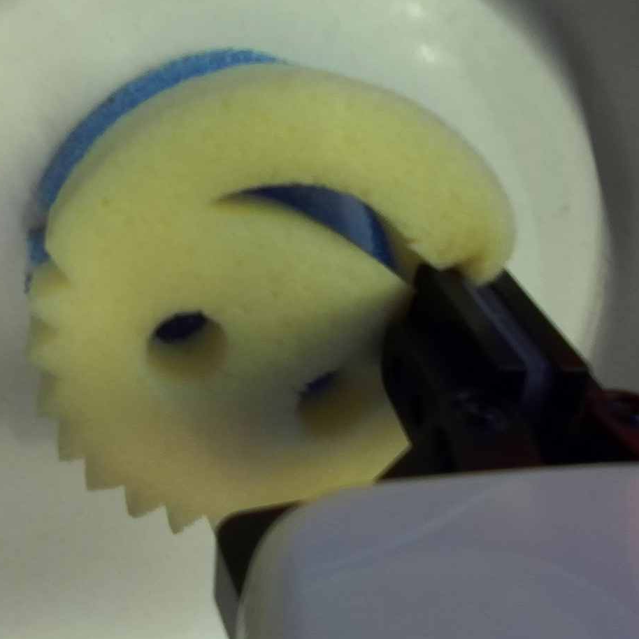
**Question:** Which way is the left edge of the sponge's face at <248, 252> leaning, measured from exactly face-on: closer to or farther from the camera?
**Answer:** Closer

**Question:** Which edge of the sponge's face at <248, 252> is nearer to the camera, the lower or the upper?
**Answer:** Upper

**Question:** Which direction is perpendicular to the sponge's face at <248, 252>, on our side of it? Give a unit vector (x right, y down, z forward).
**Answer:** x=0.25, y=0.48, z=-0.84

